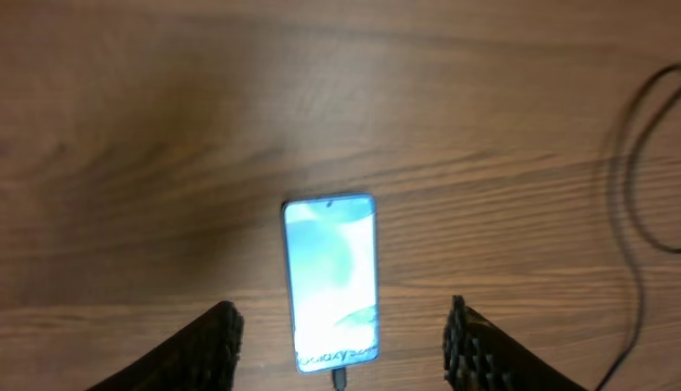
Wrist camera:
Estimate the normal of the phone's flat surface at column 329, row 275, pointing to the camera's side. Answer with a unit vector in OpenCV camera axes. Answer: (0.19, 0.23, -0.95)
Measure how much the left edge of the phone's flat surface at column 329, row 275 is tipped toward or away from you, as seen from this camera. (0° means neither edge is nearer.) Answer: Toward by 10 degrees.
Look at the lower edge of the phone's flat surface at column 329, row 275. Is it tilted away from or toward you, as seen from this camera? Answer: Away.
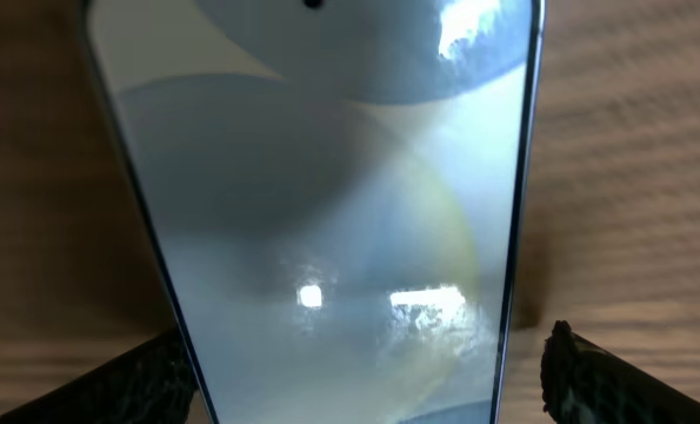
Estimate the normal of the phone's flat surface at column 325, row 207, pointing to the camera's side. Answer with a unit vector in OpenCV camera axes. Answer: (-0.01, 0.41, -0.91)
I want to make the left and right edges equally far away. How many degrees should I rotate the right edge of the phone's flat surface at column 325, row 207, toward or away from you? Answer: Turn it away from me by 4 degrees.
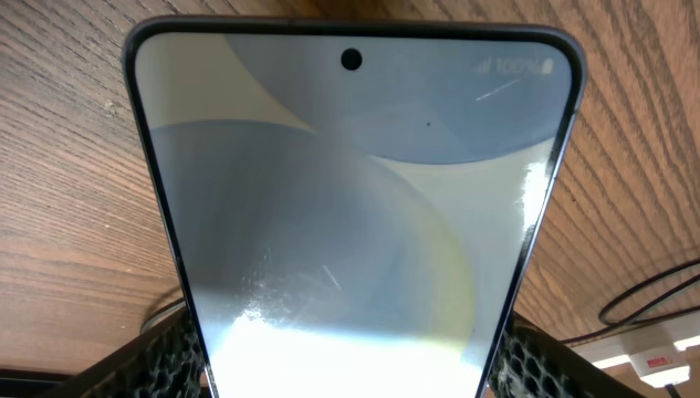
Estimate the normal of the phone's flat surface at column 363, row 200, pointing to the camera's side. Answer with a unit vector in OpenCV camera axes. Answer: (-0.04, 0.48, -0.88)
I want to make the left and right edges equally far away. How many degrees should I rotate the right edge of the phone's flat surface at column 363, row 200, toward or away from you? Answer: 0 degrees.
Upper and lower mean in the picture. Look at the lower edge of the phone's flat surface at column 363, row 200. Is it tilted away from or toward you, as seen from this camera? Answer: Away.
